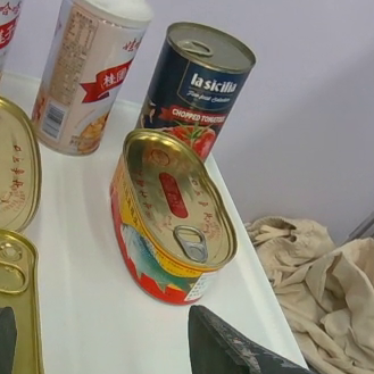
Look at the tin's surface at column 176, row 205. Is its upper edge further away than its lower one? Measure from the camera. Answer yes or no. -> Yes.
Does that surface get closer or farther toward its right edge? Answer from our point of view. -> Farther.
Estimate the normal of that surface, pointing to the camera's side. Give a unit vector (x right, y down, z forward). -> x=0.40, y=-0.76, z=-0.51
